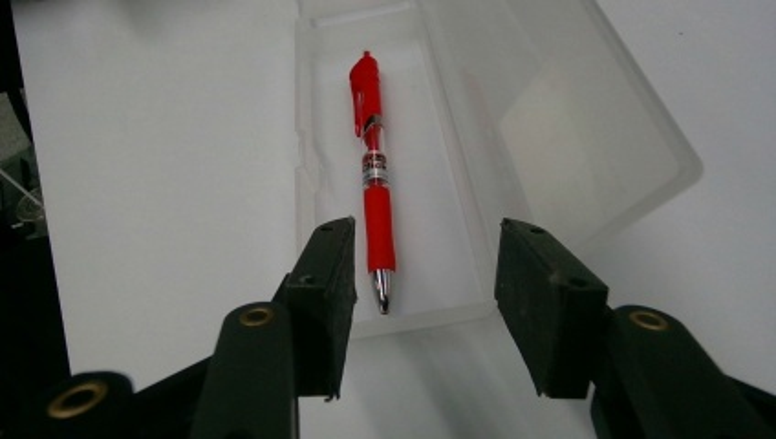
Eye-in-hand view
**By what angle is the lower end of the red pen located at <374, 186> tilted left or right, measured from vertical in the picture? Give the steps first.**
Ends: lower <387, 313>; upper <362, 52>
Result: right by 5 deg

